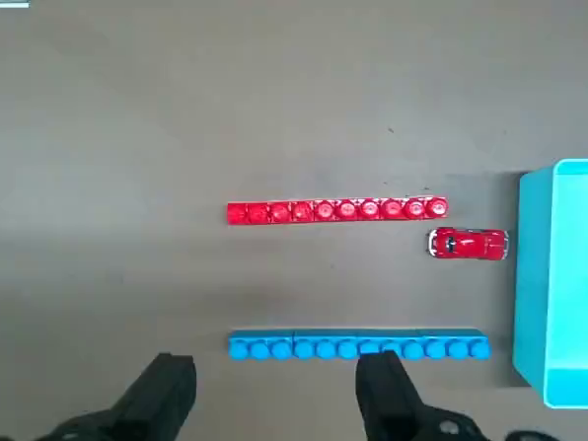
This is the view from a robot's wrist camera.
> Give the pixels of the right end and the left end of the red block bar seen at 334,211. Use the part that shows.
447,207 and 227,214
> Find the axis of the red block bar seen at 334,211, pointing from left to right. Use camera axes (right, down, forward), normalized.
x=1.00, y=-0.03, z=-0.09
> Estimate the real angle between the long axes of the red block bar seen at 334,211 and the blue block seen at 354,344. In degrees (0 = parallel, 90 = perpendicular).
4°
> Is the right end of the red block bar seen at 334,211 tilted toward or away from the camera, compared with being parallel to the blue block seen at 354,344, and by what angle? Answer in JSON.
{"direction": "toward", "degrees": 4}
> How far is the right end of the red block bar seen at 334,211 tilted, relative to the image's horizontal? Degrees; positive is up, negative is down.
2
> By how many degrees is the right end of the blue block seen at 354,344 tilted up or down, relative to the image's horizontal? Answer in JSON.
{"direction": "up", "degrees": 1}
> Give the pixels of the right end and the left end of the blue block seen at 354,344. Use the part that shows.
489,341 and 229,346
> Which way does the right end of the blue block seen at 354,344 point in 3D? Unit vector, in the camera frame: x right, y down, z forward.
x=1.00, y=-0.02, z=-0.03
